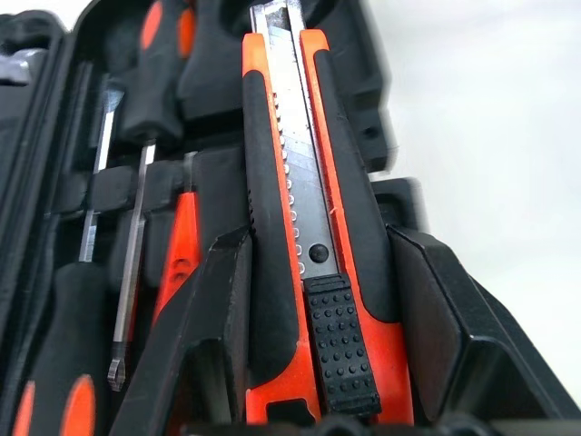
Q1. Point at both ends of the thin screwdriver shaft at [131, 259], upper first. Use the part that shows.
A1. [147, 140] and [115, 391]

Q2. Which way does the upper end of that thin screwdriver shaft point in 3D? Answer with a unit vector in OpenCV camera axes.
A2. x=-0.03, y=-0.93, z=0.37

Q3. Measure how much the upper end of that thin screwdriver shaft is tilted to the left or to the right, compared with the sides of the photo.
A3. Right by 7 deg.

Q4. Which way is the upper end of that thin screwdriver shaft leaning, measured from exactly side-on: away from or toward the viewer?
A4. Away.

